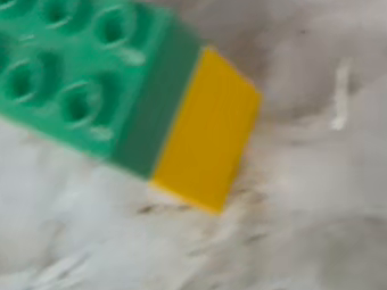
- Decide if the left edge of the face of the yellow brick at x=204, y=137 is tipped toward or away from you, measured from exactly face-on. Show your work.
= Normal (right, down, forward): x=0.81, y=0.32, z=-0.50
Result: Toward
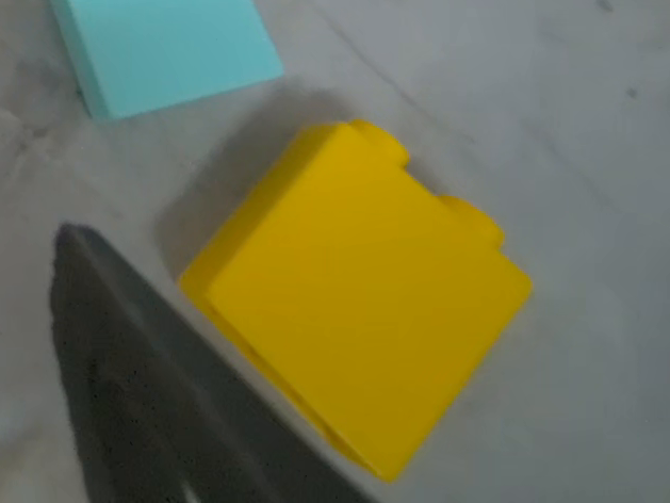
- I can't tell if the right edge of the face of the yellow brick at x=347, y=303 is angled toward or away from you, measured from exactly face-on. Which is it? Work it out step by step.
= Normal (right, down, forward): x=0.44, y=0.04, z=-0.90
Result: Away
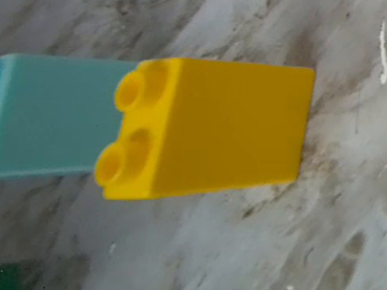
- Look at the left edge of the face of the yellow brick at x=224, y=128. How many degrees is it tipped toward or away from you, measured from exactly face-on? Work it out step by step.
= Normal (right, down, forward): x=0.54, y=0.07, z=-0.84
Result: Toward by 35°
